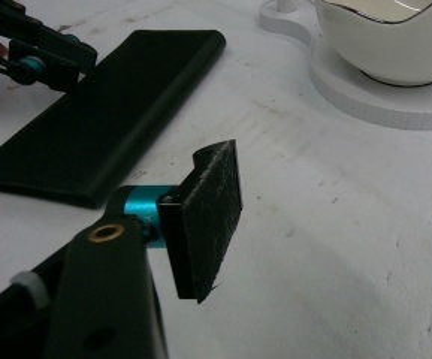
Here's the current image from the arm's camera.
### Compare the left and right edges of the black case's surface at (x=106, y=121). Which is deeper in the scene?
left

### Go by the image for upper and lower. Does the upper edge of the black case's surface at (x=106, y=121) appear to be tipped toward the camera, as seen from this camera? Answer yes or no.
no

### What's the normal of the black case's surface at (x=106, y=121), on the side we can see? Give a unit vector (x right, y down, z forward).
(-0.29, -0.63, -0.72)

